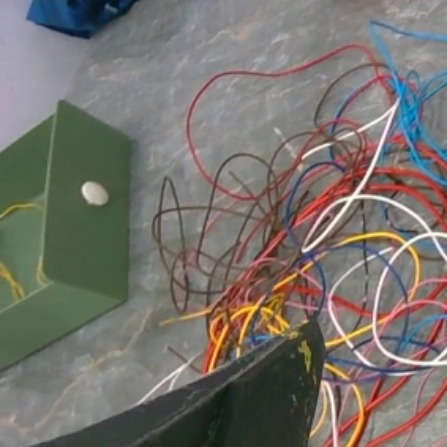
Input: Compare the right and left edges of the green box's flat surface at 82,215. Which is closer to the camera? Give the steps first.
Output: Normal (right, down, forward): x=0.70, y=-0.44, z=-0.57
Result: left
